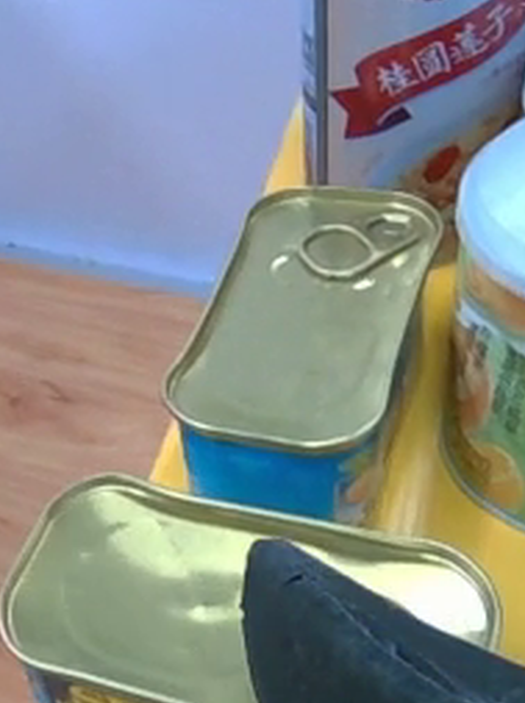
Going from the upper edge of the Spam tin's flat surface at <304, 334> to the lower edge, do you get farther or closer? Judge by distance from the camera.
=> Closer
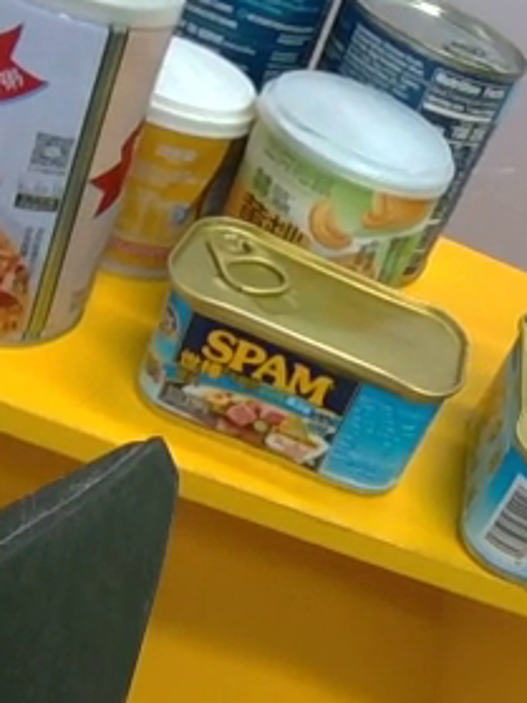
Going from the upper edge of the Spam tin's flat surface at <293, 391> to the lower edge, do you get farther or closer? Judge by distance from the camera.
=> Farther
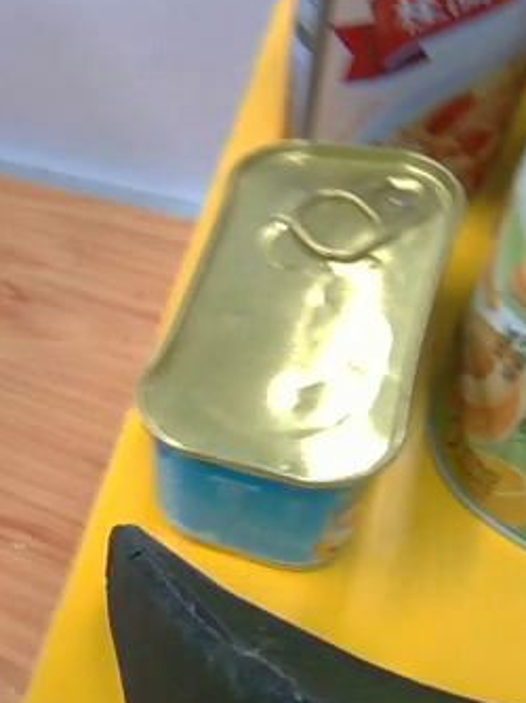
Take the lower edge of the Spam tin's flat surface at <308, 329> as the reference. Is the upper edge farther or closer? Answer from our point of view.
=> Farther
